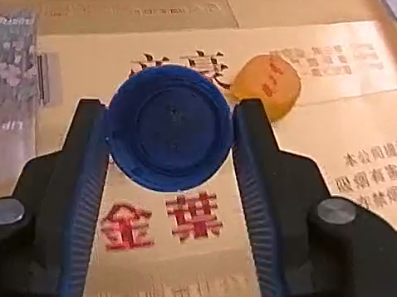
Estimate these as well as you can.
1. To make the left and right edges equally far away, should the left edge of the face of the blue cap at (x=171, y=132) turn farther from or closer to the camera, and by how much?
turn it farther from the camera by 3 degrees
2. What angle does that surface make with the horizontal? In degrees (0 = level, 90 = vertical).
34 degrees
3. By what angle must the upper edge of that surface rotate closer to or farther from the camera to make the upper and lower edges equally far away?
turn it farther from the camera by 4 degrees
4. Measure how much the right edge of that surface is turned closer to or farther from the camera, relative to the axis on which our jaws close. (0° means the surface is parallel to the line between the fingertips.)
farther from the camera by 2 degrees
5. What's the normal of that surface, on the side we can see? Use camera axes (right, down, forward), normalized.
x=0.10, y=0.10, z=-0.99
